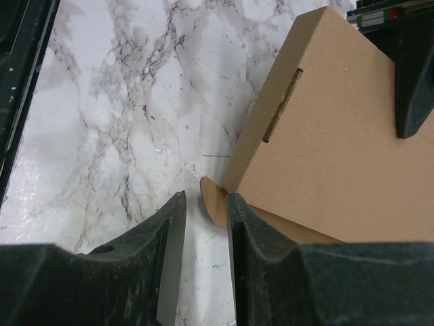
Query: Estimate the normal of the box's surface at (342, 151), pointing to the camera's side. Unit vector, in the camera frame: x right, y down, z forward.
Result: (0.30, 0.20, -0.93)
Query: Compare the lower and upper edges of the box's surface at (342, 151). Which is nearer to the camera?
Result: Upper
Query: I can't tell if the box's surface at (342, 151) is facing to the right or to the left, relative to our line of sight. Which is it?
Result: Right
